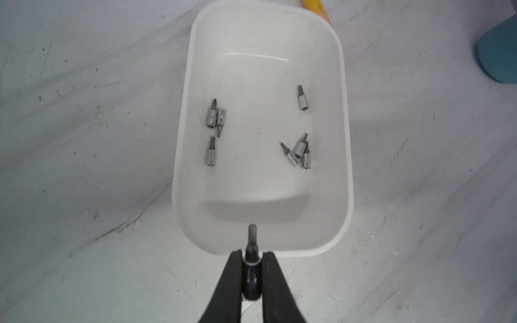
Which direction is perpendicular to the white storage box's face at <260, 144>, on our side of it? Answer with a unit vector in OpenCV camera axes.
x=0.15, y=-0.18, z=-0.97

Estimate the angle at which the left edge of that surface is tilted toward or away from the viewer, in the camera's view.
10° toward the viewer

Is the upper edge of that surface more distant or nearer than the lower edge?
more distant

